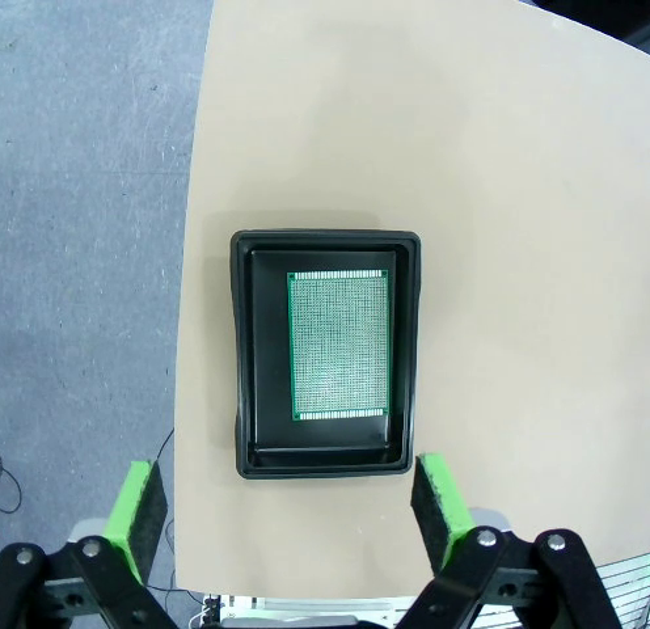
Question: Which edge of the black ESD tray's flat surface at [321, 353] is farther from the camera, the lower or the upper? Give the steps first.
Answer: Normal (right, down, forward): [0.10, 0.13, -0.99]
Result: The lower edge

